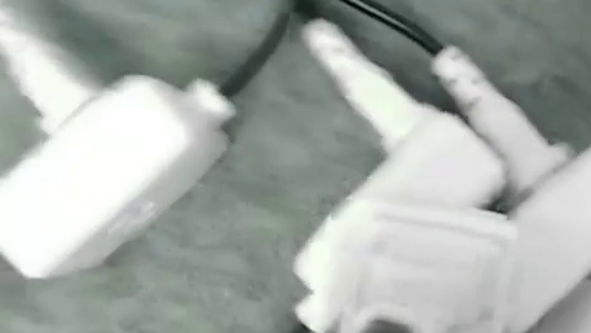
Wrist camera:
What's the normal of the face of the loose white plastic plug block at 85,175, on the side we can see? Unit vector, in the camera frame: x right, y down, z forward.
(-0.17, -0.01, -0.99)

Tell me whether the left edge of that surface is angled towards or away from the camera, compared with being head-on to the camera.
away from the camera

